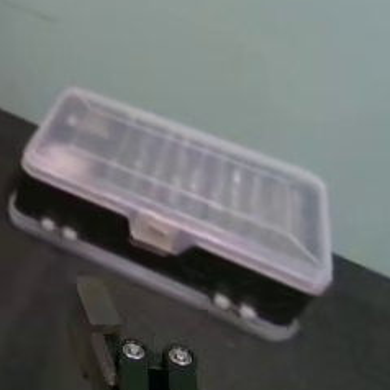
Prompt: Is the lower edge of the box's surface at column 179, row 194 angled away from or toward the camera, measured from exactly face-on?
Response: toward

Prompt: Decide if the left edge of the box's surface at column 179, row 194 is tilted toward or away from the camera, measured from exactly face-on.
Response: toward

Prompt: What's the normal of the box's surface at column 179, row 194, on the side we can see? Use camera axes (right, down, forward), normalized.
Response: x=0.37, y=-0.72, z=-0.59

